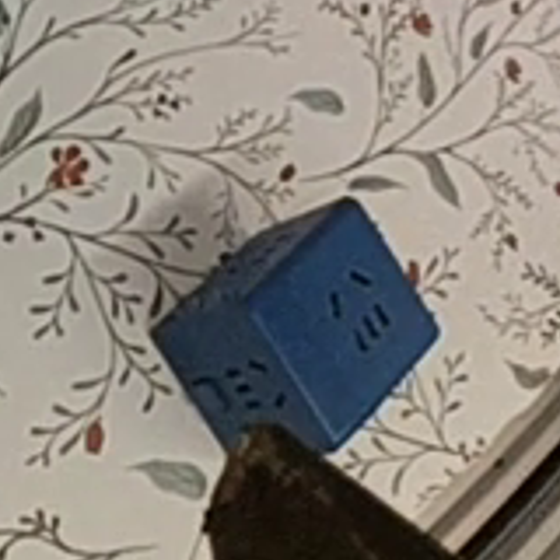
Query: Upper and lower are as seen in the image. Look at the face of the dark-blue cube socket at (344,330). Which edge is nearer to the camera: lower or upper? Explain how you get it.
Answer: Normal (right, down, forward): [0.57, -0.18, -0.80]
Result: the lower edge
